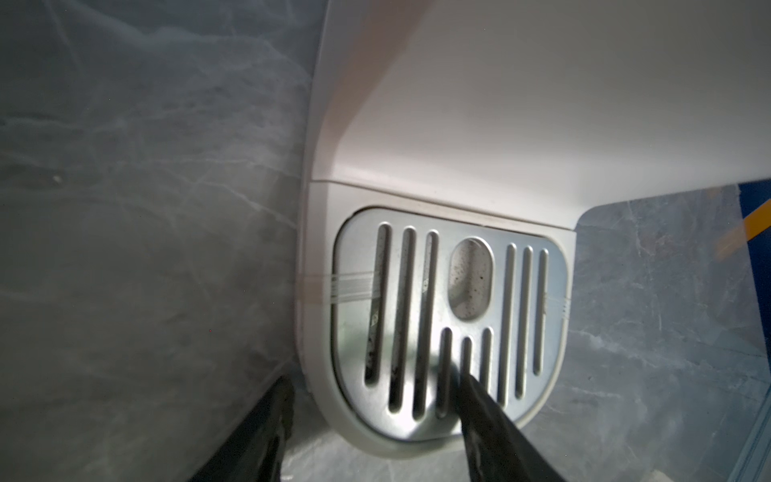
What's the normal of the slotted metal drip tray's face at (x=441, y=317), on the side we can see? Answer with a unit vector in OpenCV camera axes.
[0.39, -0.02, -0.92]
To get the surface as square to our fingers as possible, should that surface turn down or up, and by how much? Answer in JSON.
{"turn": "down", "degrees": 29}
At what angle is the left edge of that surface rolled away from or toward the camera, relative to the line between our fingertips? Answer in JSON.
{"direction": "toward", "degrees": 22}
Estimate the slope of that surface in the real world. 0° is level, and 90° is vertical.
2 degrees.
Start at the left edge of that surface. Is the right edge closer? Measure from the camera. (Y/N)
N
